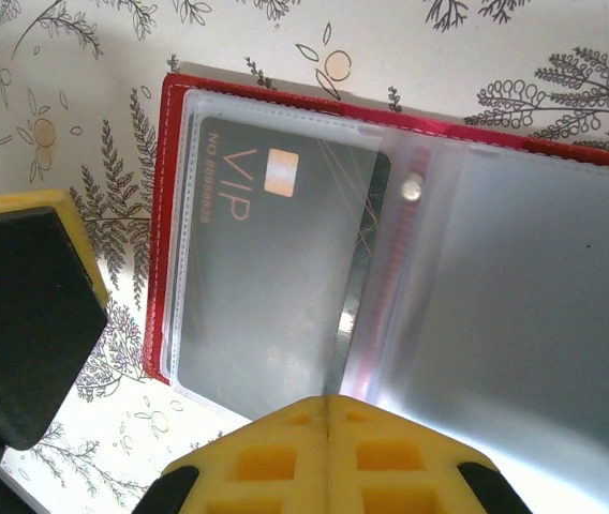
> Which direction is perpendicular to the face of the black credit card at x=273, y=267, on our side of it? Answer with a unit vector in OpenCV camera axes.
[-0.48, 0.17, -0.86]
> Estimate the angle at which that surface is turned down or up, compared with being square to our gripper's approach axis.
14° up
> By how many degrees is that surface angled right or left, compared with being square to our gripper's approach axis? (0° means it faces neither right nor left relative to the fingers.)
27° left
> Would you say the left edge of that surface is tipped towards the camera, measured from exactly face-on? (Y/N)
N
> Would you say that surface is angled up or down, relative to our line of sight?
down
